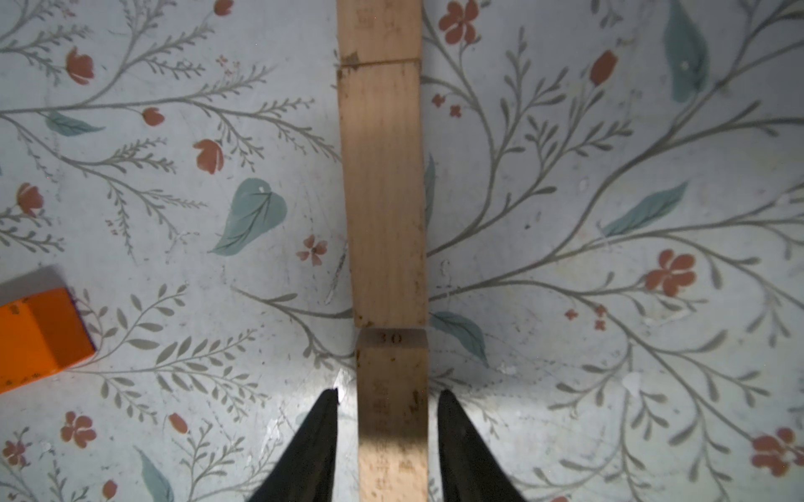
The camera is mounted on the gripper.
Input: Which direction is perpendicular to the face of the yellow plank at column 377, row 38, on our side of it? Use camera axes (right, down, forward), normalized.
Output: x=0.01, y=0.12, z=-0.99
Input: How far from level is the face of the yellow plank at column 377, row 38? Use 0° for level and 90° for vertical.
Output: 3 deg
